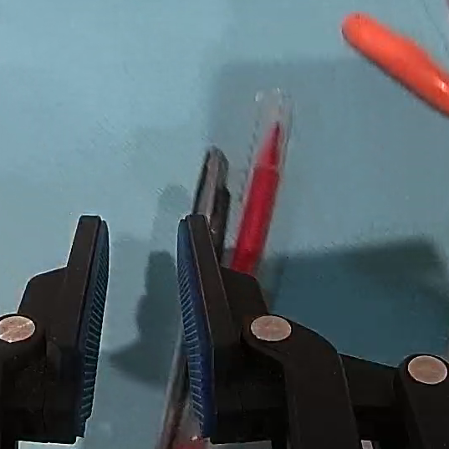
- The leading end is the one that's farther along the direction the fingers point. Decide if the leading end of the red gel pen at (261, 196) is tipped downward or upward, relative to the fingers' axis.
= upward
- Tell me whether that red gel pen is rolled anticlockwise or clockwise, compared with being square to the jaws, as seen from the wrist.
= clockwise
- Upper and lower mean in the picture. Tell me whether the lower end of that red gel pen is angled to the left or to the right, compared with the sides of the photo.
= to the left
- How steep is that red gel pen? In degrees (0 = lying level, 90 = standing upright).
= 2 degrees
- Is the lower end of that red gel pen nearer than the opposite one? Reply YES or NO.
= YES
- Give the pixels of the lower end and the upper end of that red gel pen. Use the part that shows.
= (241, 273) and (278, 119)
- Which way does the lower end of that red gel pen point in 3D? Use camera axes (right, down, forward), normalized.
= [-0.25, 0.93, -0.26]
